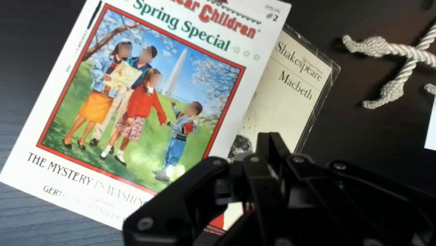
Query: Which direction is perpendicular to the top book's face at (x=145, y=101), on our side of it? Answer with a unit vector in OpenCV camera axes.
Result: [0.14, 0.10, -0.99]
